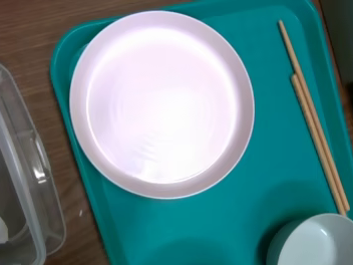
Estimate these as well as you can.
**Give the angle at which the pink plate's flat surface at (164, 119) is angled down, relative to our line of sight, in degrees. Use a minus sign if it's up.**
-8

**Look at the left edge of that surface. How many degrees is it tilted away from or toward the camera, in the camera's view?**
Toward by 11°.

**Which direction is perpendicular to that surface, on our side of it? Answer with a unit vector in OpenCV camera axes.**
x=0.22, y=-0.10, z=-0.97

